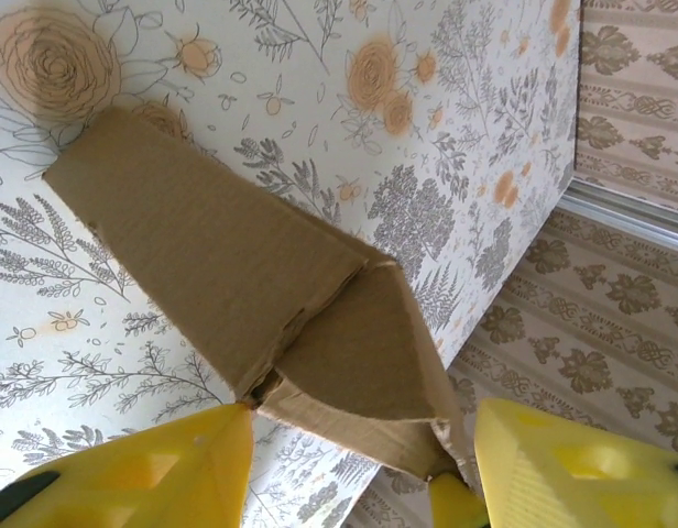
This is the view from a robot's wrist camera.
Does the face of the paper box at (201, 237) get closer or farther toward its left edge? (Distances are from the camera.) Farther.
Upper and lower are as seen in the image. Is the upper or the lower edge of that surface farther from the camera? Upper.
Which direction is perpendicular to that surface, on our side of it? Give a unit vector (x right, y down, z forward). [-0.36, -0.47, -0.81]
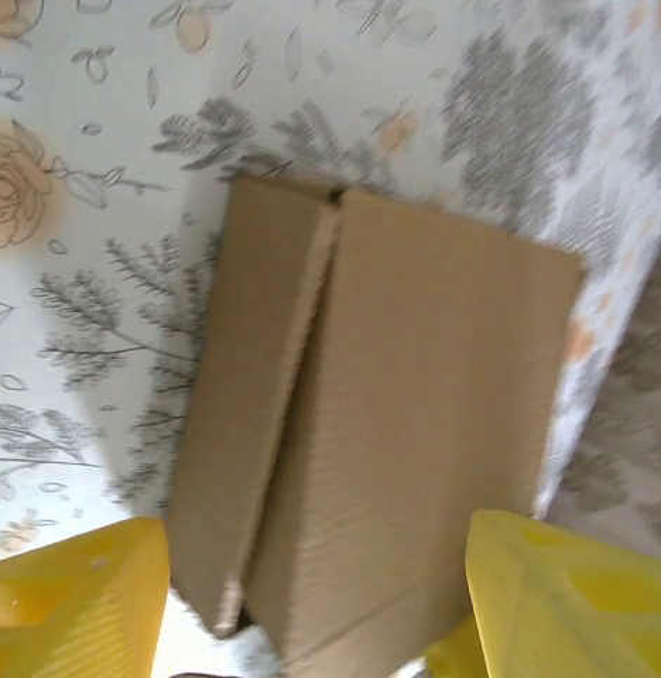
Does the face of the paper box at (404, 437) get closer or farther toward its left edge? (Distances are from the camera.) Closer.
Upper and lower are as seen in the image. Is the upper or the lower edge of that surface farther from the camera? Lower.
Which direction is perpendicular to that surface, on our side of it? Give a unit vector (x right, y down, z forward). [0.74, 0.19, -0.64]
